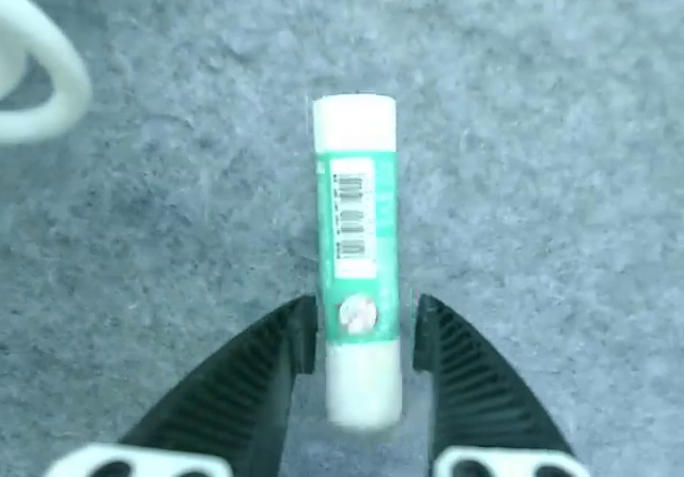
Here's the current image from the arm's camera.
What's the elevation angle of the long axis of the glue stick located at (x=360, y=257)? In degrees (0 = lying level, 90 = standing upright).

9 degrees.

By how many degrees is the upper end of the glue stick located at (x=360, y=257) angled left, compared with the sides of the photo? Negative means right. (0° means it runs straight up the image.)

2

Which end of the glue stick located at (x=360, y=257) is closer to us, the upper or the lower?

The upper end.

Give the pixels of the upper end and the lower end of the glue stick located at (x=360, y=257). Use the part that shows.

(x=356, y=95) and (x=365, y=430)

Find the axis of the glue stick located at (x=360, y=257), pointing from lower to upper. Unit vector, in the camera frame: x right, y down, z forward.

[-0.03, -0.99, -0.12]

